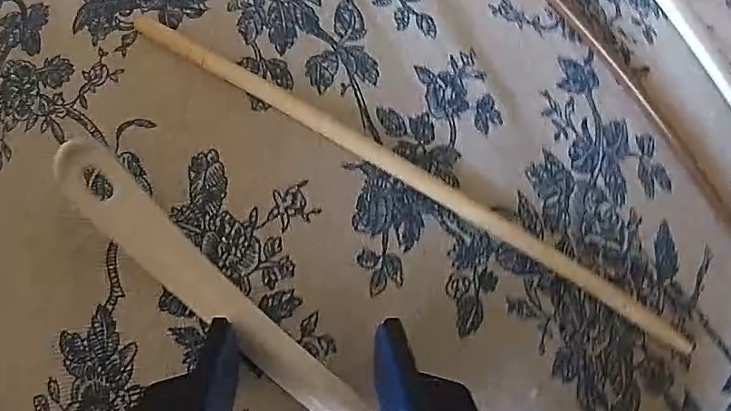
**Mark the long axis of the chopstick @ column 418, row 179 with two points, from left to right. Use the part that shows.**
column 132, row 21 and column 692, row 350

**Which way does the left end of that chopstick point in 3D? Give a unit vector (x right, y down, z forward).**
(-0.86, -0.51, 0.04)

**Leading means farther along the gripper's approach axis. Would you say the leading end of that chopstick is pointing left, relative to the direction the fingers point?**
yes

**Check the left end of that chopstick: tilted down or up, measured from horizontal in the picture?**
up

